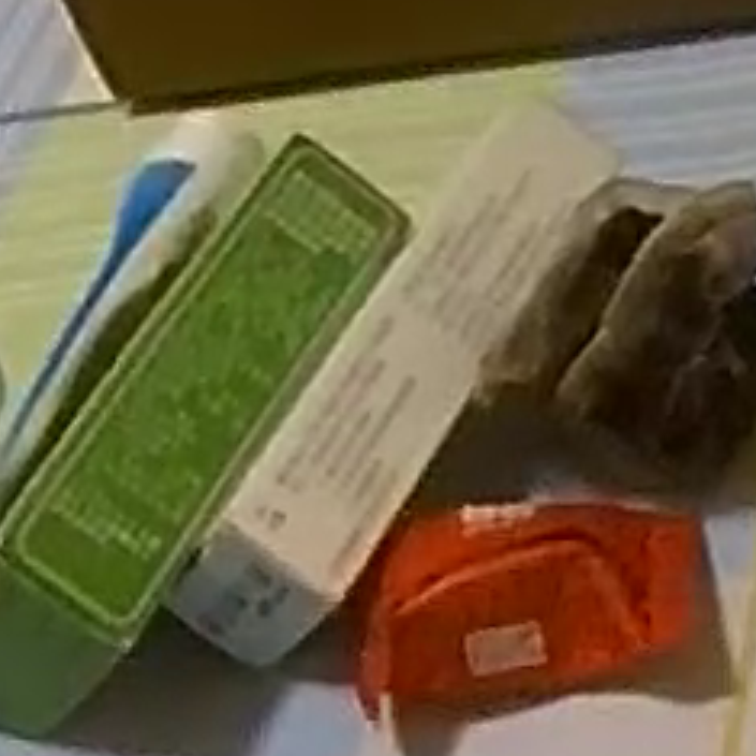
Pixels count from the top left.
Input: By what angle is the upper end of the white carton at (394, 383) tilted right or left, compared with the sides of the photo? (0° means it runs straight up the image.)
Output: right by 33 deg
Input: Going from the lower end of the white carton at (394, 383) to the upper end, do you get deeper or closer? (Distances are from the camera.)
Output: deeper
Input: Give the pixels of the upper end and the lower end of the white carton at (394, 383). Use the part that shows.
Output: (569, 117) and (224, 652)
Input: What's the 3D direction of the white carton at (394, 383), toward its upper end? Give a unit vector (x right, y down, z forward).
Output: [0.46, -0.70, 0.55]
